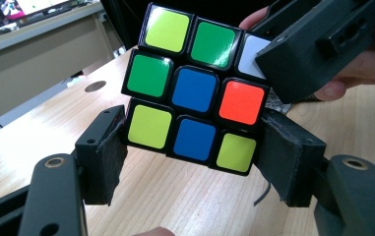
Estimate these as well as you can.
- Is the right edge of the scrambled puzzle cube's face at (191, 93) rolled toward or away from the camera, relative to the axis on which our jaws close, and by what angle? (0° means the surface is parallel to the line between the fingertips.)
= 4 deg toward
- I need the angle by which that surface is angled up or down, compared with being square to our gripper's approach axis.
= 12 deg up
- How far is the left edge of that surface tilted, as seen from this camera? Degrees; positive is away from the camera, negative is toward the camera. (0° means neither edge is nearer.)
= -3
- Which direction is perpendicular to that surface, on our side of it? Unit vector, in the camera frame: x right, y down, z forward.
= x=0.03, y=0.11, z=-0.99
